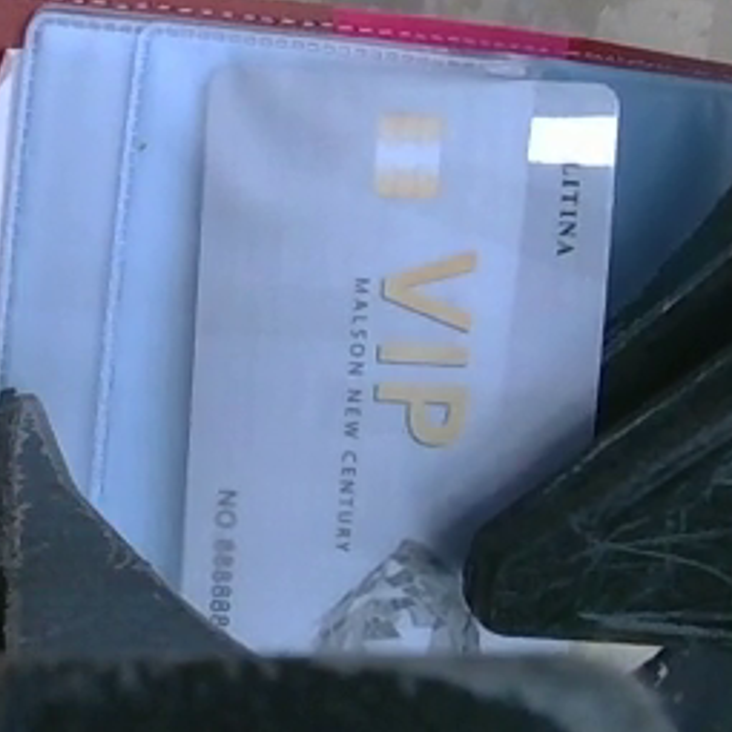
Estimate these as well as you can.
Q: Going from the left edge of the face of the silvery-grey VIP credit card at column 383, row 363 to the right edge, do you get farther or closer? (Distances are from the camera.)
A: farther
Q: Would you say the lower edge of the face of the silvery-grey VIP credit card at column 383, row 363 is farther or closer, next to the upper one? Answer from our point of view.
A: farther
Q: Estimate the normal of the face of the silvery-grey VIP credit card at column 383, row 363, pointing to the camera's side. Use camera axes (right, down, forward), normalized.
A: [0.18, 0.22, -0.96]
